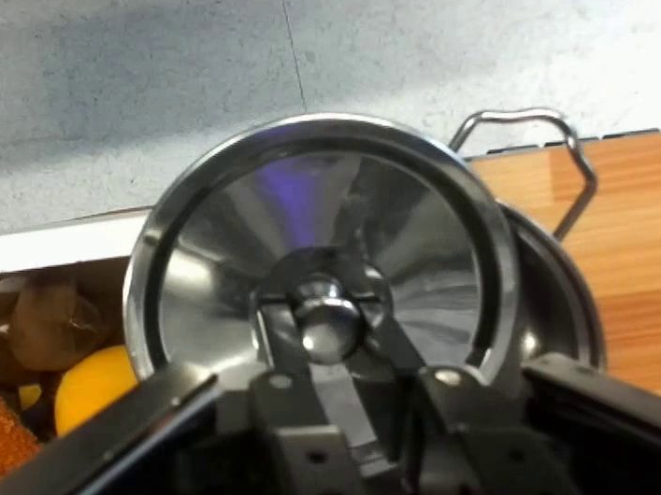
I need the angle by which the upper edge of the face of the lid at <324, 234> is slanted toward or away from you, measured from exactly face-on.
13 deg toward me
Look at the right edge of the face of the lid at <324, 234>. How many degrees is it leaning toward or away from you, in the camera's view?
5 deg away from me
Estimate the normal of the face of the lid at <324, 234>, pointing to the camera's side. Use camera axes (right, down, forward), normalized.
(0.08, 0.24, -0.97)
